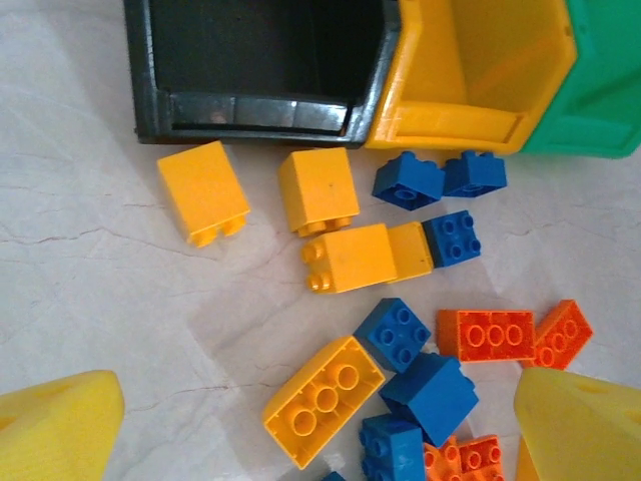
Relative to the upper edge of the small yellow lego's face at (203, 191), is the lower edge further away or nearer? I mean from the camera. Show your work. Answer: Normal (right, down, forward): (0.37, -0.14, -0.92)
Result: nearer
